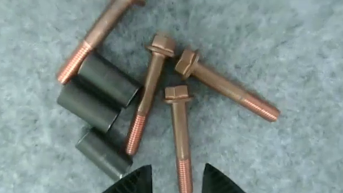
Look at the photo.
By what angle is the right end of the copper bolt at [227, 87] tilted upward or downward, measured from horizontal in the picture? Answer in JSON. {"direction": "down", "degrees": 30}
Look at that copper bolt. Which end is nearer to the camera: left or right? the left end
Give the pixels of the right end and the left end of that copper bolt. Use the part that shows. [278, 117] and [179, 59]
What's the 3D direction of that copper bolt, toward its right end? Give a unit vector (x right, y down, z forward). (0.87, 0.47, 0.17)
